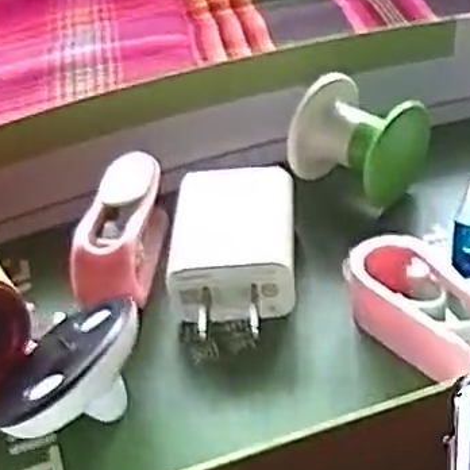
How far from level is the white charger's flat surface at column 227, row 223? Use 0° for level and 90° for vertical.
3°
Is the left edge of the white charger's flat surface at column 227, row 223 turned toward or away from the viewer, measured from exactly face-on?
Away
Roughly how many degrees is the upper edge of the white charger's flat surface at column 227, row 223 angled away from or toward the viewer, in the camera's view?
Away by 49°
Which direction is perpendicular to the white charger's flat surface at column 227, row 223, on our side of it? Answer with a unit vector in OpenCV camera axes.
(-0.14, -0.74, -0.66)
